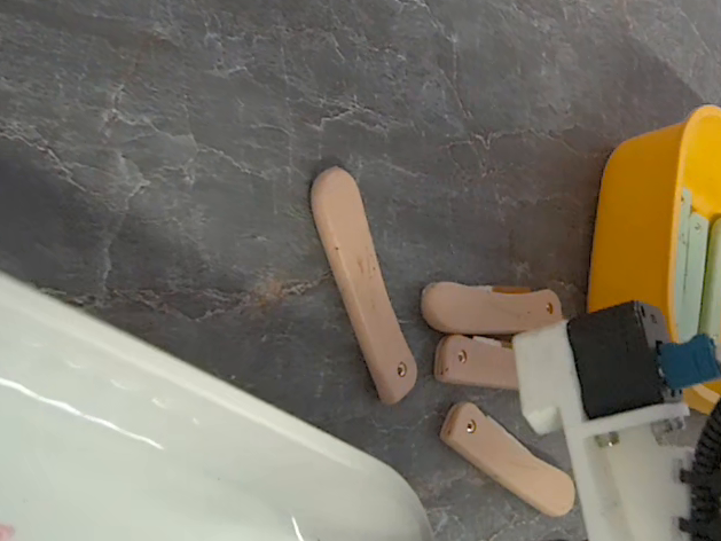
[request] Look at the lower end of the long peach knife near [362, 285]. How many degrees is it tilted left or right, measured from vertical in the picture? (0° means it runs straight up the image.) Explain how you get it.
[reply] Ends: lower [399, 401]; upper [325, 170]
Result: right by 18°
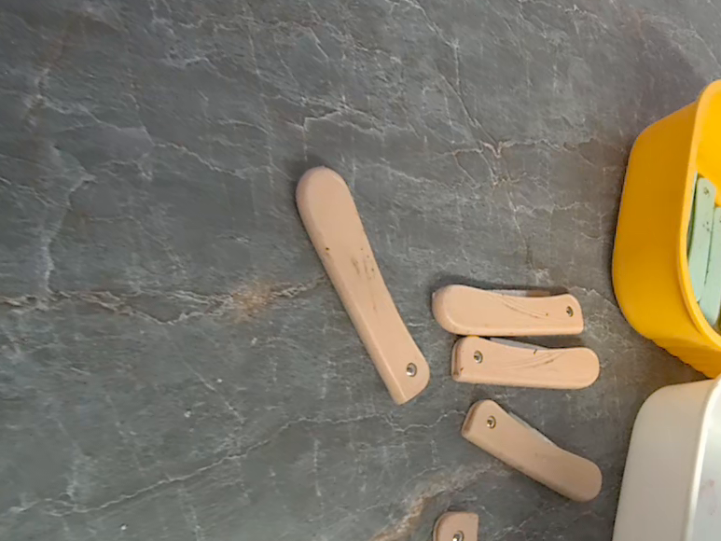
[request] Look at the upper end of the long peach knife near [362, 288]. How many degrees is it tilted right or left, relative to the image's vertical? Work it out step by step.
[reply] Ends: upper [306, 170]; lower [414, 397]
Result: left by 26°
